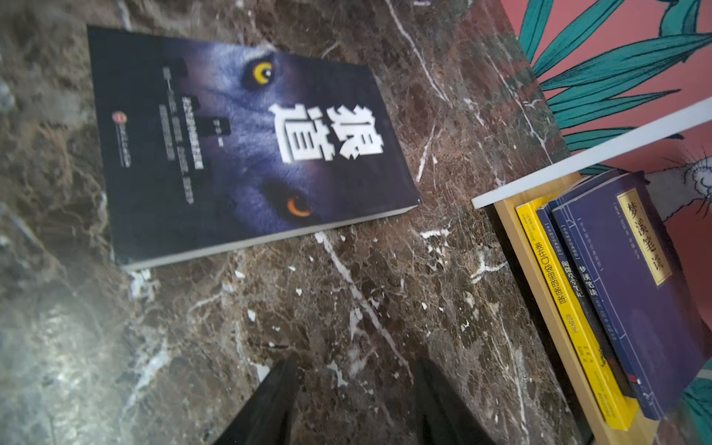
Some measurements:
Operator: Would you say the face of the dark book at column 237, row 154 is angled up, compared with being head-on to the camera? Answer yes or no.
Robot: yes
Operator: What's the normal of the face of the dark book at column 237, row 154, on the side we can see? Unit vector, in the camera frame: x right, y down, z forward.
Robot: x=0.43, y=-0.31, z=-0.85
